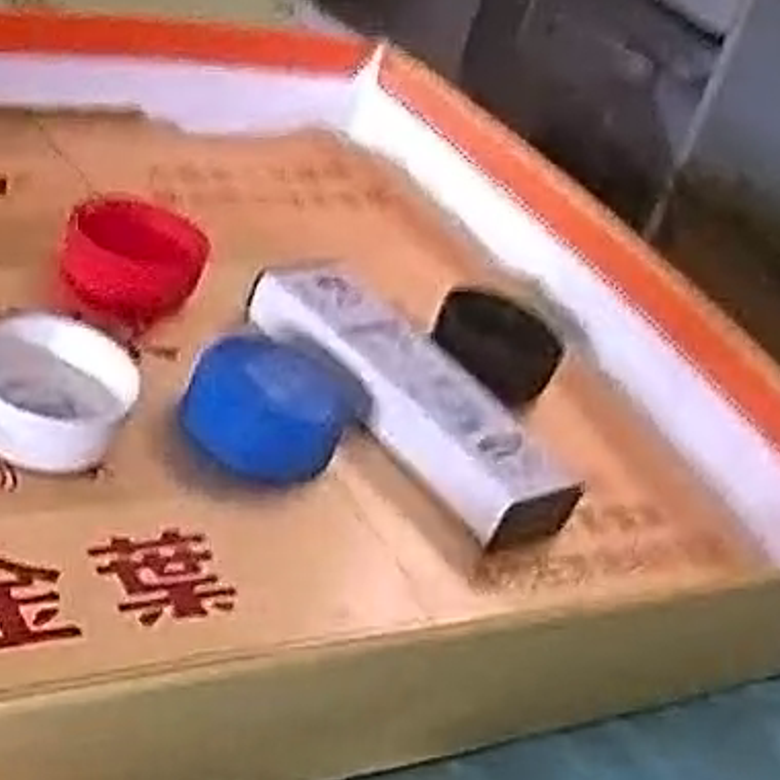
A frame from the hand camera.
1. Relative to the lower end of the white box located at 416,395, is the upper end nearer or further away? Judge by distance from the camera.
Further away.
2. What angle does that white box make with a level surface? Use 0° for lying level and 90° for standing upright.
3 deg.
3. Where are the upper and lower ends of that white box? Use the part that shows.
277,257 and 548,539
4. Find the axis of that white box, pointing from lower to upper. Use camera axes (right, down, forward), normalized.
[-0.60, -0.62, 0.50]
